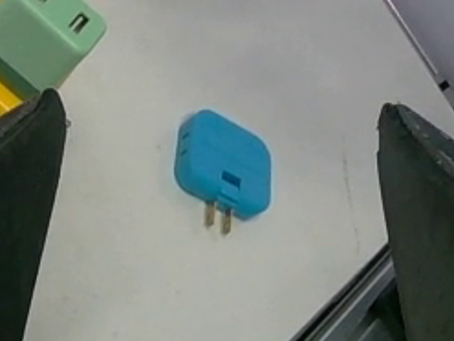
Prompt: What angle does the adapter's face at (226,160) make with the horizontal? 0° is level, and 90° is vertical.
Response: 2 deg

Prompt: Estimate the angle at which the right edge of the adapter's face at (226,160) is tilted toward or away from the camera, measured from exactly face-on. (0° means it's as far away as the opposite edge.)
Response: away from the camera by 43 deg

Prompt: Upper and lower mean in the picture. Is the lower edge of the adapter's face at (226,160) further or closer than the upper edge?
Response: closer

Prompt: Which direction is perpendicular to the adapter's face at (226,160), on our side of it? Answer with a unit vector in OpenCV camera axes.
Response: [0.62, -0.38, -0.68]

